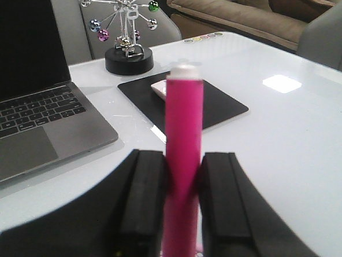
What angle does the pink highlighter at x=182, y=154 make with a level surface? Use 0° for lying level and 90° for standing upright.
67 deg
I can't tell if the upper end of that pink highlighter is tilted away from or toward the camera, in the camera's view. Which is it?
toward
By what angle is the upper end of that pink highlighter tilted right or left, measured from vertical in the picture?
1 deg right
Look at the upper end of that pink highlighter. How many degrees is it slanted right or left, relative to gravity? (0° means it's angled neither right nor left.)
3 deg left
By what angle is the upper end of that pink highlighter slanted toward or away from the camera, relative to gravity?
23 deg away
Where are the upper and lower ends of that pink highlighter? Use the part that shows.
x=184, y=65 and x=181, y=256
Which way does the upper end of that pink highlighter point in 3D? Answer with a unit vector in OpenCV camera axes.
(0.00, -0.97, -0.23)
